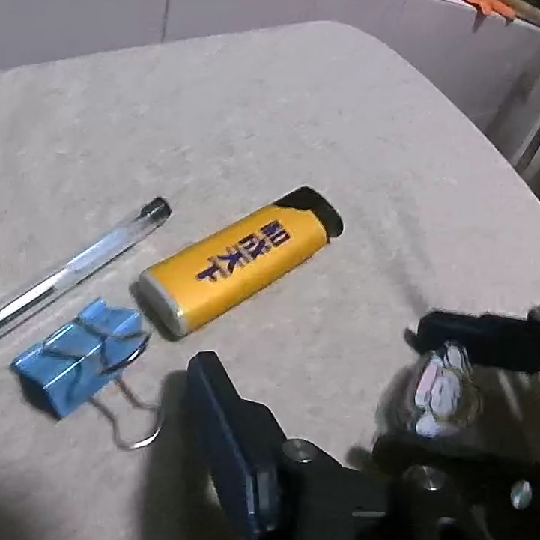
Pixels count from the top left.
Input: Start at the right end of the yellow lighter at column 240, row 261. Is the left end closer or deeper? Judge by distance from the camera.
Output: closer
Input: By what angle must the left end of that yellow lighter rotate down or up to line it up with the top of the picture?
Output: turn it up by 34 deg
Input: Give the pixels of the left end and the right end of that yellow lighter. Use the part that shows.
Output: column 148, row 321 and column 330, row 199
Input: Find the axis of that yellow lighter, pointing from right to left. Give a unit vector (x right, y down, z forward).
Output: [-0.65, 0.46, -0.61]
